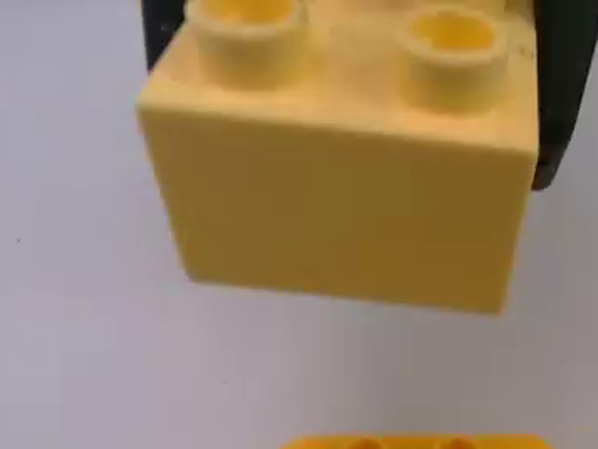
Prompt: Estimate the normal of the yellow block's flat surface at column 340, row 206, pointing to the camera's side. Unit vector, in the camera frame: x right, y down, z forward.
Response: (-0.19, 0.59, -0.79)

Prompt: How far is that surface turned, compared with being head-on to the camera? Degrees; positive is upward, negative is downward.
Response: -35

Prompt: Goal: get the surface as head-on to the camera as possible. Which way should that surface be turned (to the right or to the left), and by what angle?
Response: turn it 11 degrees right

